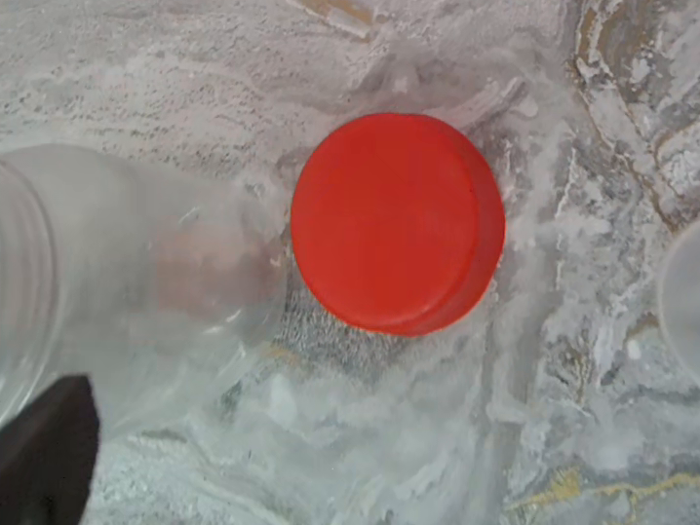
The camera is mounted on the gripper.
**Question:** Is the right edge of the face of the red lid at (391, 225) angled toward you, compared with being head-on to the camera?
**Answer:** yep

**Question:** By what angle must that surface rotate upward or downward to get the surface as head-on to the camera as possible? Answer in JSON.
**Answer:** {"turn": "down", "degrees": 2}

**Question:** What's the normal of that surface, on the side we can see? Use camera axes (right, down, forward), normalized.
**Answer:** [-0.31, 0.01, -0.95]

